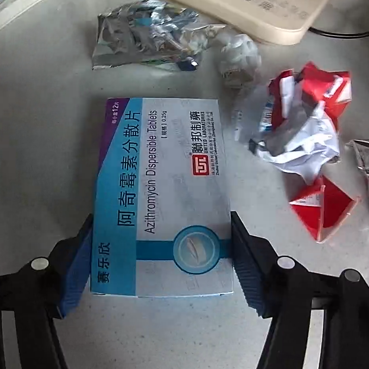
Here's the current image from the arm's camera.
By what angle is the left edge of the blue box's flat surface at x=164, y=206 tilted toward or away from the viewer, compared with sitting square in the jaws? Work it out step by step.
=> Normal (right, down, forward): x=0.10, y=-0.29, z=-0.95
Line between the fingertips: x=1.00, y=0.00, z=0.10
Result: 1° toward.
